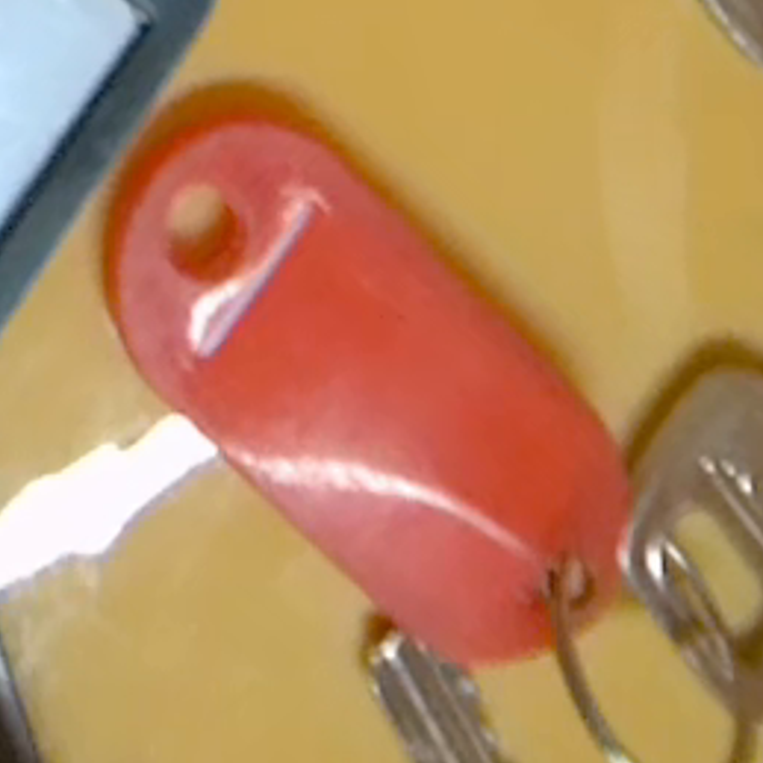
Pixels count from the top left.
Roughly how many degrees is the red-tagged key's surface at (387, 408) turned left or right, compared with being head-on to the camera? 31° right
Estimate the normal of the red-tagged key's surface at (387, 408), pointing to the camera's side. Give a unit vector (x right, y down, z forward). x=0.47, y=0.43, z=-0.77
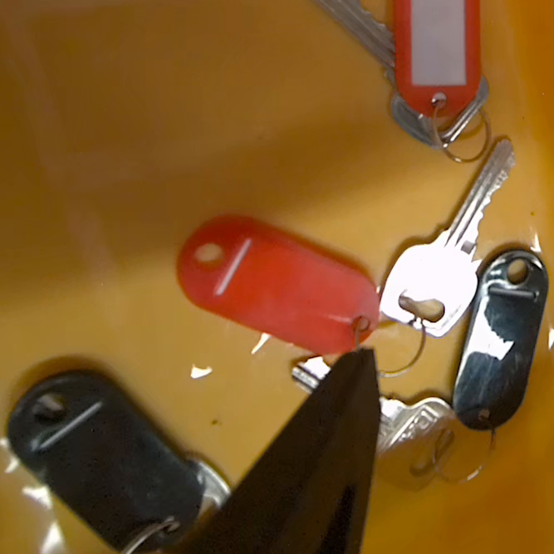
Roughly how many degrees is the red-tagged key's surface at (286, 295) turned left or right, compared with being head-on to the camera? 2° left
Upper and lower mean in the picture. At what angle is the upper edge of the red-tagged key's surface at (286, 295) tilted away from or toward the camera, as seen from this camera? 25° toward the camera
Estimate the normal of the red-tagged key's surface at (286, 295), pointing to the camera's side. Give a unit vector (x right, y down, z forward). x=-0.05, y=0.40, z=-0.92
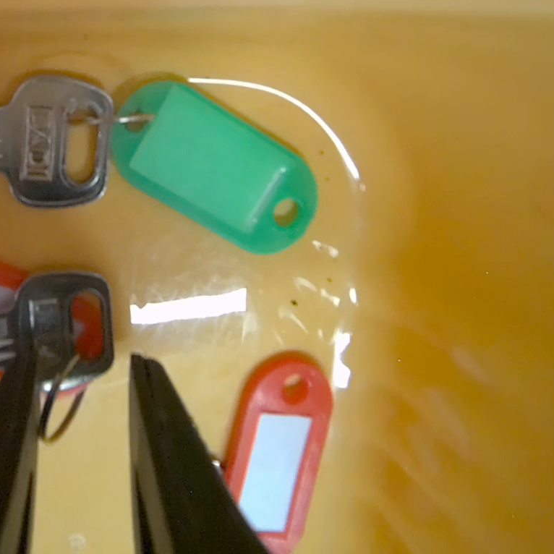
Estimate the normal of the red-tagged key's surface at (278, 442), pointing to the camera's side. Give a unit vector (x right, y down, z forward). x=0.46, y=0.41, z=-0.79
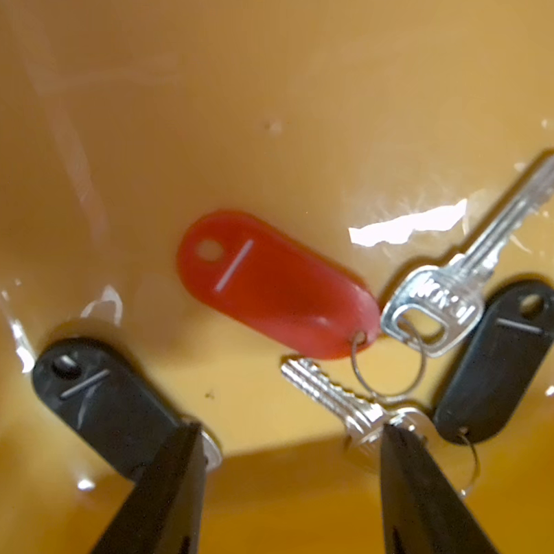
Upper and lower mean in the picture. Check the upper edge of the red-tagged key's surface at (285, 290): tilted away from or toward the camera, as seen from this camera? Toward the camera
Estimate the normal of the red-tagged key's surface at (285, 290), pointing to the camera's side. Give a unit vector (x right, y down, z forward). x=0.07, y=0.53, z=-0.85
